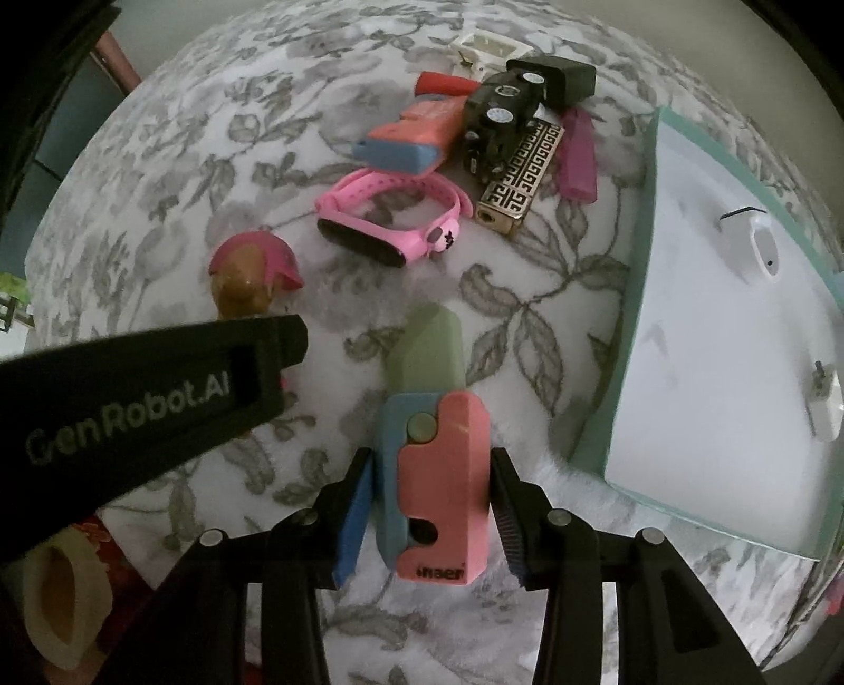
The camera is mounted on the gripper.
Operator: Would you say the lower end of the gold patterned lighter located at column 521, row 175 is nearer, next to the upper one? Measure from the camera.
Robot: yep
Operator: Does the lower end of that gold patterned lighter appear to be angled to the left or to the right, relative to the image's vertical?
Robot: to the left
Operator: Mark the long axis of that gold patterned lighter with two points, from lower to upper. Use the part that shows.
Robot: column 490, row 229 and column 552, row 122
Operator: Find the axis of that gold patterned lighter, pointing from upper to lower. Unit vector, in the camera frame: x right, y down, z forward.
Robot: x=-0.48, y=0.86, z=-0.16
